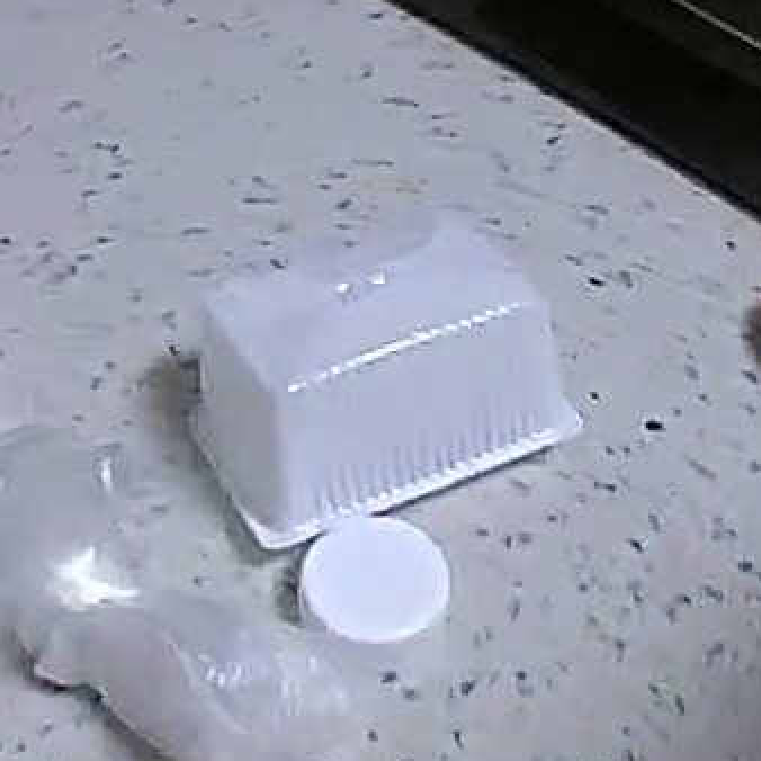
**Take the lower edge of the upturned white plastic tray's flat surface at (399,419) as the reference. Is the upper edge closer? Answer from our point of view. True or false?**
true

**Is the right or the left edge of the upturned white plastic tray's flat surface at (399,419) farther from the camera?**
right

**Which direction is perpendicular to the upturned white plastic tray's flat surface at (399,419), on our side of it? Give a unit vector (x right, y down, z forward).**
[0.44, 0.42, -0.79]

